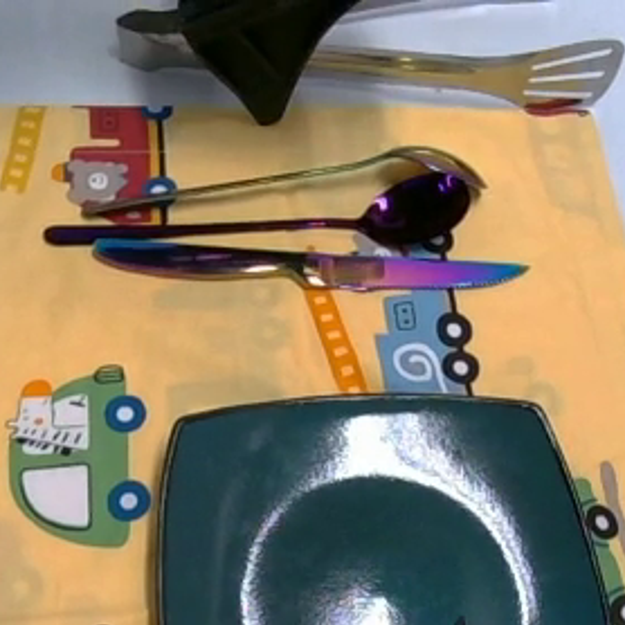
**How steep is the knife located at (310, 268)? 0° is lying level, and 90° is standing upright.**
0°

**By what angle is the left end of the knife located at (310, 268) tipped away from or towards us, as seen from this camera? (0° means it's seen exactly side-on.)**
Towards us by 8°

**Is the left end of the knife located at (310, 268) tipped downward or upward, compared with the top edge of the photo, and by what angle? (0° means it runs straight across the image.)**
Upward by 3°

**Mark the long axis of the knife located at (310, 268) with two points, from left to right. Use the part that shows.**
(93, 256) and (525, 281)

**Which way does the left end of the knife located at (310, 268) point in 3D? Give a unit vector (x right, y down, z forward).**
[-0.99, -0.05, -0.13]

